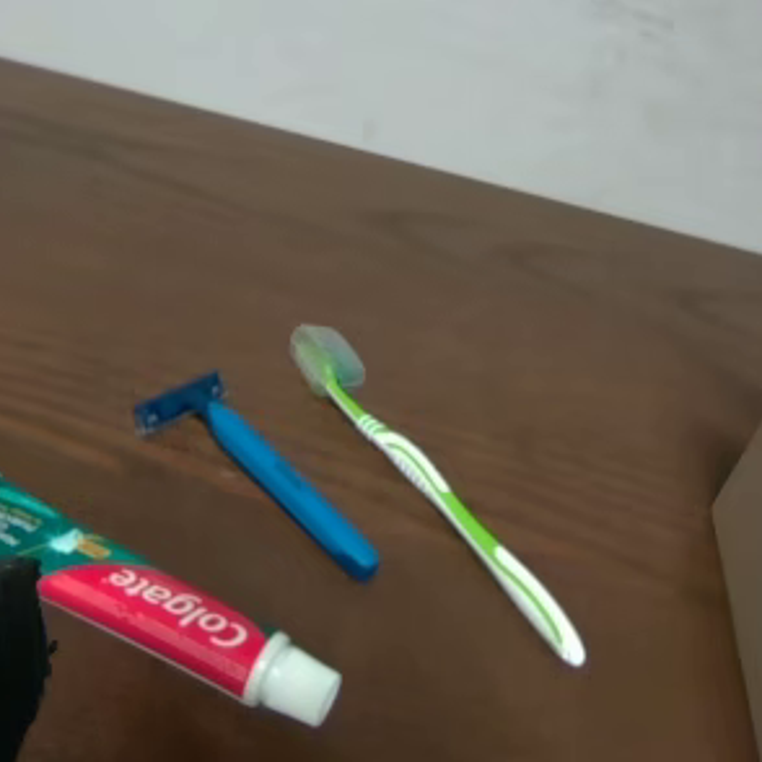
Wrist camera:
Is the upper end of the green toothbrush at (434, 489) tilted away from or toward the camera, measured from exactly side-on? Away.
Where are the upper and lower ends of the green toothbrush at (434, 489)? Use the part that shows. (294, 331) and (585, 658)
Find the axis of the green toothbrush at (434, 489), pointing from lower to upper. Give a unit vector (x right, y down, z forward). (-0.56, -0.60, 0.57)
